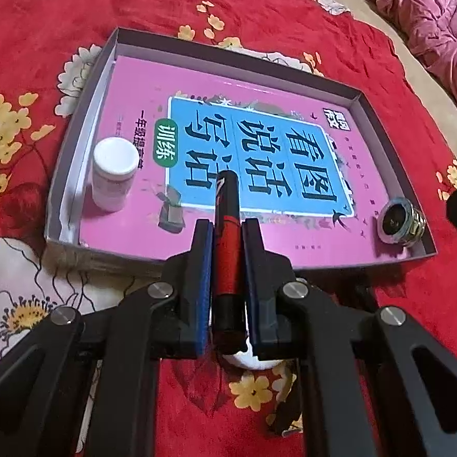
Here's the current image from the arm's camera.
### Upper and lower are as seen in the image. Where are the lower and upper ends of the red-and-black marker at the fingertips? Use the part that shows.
(228, 354) and (228, 170)

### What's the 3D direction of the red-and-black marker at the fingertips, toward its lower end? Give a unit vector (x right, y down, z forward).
x=0.00, y=0.72, z=-0.70

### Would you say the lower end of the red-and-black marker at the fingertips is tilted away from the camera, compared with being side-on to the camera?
no

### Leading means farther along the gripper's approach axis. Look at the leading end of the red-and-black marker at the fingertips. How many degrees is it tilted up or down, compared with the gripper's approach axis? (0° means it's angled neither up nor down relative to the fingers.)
up by 16 deg

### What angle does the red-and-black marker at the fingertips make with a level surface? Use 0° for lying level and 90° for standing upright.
17 deg

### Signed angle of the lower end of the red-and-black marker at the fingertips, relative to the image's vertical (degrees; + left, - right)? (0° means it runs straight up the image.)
0

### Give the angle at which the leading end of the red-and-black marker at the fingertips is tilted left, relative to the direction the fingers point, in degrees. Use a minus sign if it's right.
0

